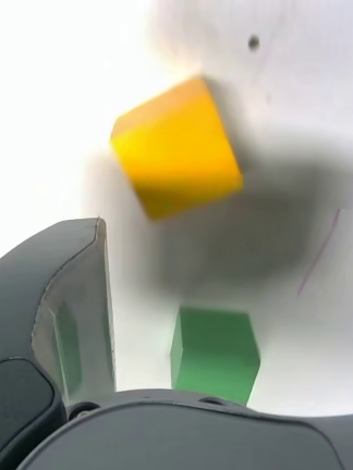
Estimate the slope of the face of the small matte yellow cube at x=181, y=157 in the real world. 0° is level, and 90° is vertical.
1°
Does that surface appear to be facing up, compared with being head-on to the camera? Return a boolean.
False
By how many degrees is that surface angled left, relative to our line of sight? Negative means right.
-2
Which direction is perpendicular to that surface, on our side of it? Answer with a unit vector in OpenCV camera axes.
(0.02, 0.48, -0.88)
